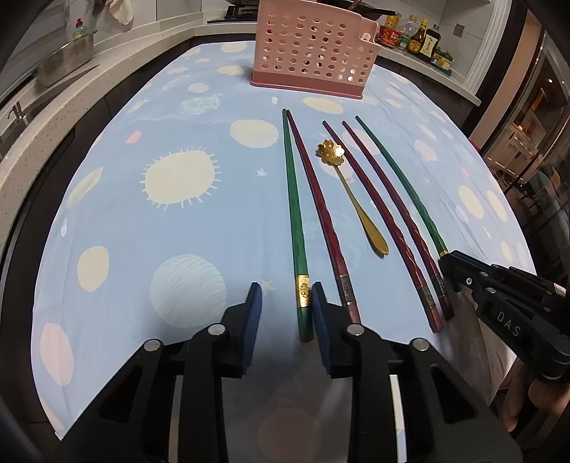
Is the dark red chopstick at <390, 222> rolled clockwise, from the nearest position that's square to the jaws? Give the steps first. Ends: upper <323, 121>; lower <438, 332>
Axis, lower to upper (right, down, forward): [-0.28, -0.84, 0.46]
Fingers: [-0.01, -0.27, 0.96]
Result: No
